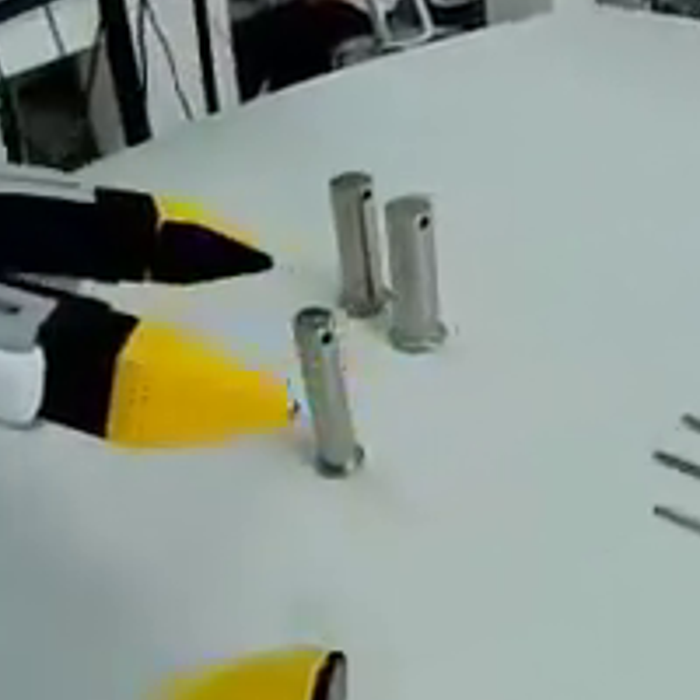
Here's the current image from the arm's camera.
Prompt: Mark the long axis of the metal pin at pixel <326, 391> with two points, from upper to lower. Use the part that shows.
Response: <310, 308> and <342, 475>

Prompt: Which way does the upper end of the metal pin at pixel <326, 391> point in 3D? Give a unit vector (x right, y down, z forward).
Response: (-0.13, -0.83, -0.55)

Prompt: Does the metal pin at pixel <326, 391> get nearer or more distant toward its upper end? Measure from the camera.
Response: Nearer.

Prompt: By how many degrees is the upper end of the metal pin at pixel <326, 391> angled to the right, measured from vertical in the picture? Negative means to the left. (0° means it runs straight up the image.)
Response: -11

